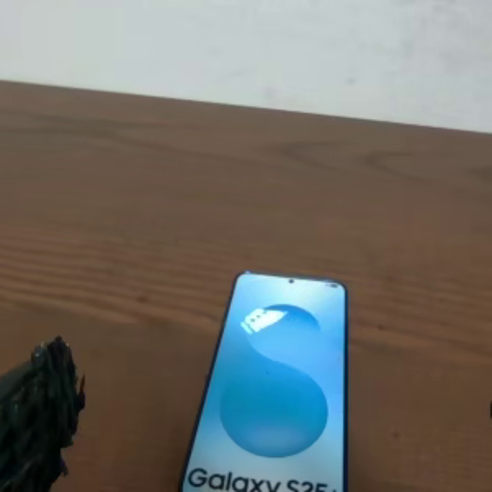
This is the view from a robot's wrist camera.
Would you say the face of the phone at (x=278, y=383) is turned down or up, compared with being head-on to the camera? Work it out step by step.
Normal (right, down, forward): (0.02, -0.79, -0.61)
Result: up
